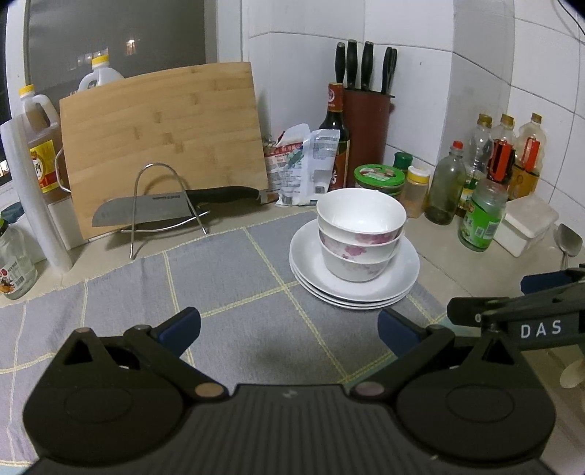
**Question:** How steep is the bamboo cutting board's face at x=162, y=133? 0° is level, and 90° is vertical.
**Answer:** 71°

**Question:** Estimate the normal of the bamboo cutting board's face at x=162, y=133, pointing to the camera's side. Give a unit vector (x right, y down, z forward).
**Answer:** (0.53, 0.22, -0.82)

